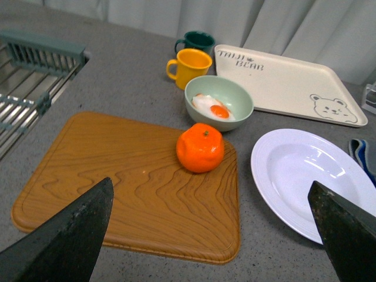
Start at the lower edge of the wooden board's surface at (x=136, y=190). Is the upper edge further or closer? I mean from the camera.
further
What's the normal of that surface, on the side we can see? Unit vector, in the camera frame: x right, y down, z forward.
[0.18, -0.66, -0.73]
